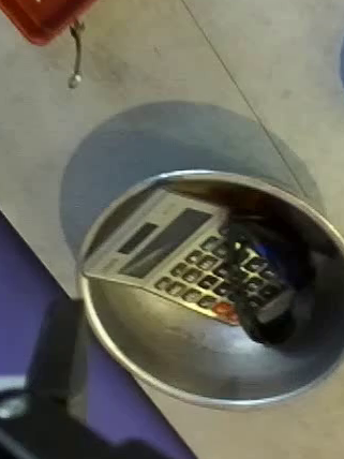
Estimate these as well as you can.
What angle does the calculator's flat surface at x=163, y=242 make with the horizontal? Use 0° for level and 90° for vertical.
31°
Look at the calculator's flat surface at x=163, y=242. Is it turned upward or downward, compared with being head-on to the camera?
down
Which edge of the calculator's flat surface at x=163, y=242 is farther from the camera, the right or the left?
right
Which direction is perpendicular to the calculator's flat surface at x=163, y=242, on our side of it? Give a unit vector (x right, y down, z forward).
[0.16, 0.79, -0.59]
